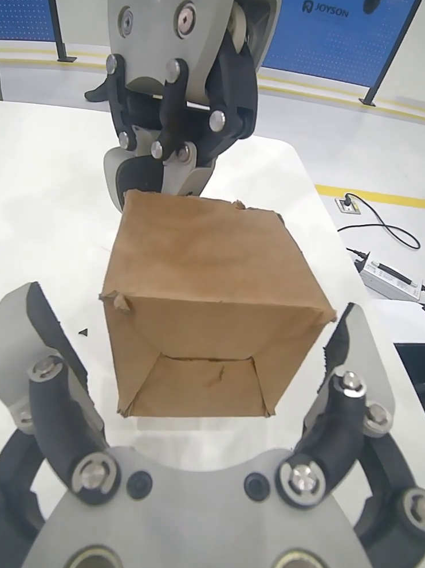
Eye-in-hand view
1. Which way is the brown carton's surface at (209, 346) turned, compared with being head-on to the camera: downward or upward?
Downward.
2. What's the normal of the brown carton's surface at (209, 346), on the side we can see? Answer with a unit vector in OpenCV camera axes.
(0.07, 0.64, -0.77)
